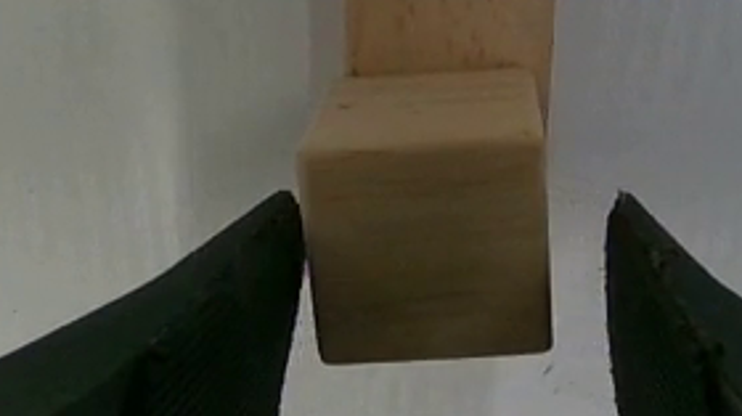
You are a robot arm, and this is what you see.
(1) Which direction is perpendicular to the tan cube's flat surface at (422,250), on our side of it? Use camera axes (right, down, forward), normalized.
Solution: [-0.09, 0.36, -0.93]
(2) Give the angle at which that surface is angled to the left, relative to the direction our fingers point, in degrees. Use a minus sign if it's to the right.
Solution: -2
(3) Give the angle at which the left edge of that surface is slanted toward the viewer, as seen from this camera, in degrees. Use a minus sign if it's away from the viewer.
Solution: -3
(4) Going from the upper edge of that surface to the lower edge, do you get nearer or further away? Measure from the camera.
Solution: Further away
